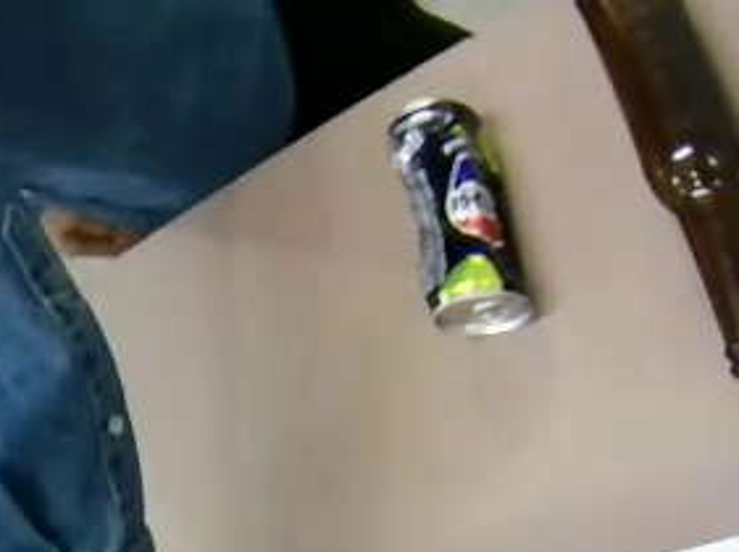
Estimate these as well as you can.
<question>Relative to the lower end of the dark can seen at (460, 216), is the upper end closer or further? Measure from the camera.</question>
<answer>Further</answer>
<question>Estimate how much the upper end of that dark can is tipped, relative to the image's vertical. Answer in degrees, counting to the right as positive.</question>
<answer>-12</answer>
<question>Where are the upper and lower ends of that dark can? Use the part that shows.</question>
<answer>(431, 99) and (482, 335)</answer>
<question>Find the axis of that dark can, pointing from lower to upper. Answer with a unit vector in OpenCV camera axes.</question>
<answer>x=-0.11, y=-0.90, z=0.41</answer>
